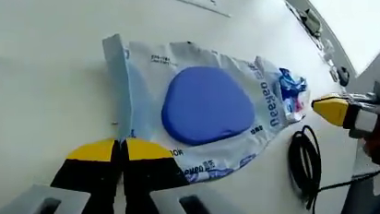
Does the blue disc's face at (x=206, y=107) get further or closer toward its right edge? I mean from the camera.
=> further
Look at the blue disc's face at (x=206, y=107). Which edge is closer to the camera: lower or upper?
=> the lower edge
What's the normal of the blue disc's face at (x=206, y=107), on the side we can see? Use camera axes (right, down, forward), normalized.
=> x=0.57, y=-0.38, z=-0.73
